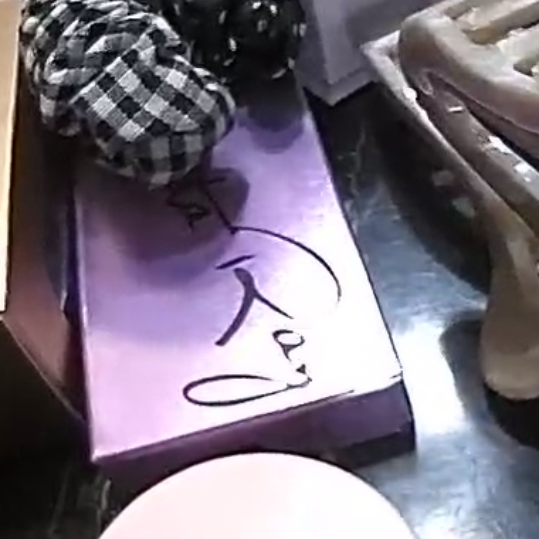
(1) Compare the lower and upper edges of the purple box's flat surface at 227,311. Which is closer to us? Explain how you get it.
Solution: Normal (right, down, forward): (-0.21, -0.63, -0.75)
Result: Lower.
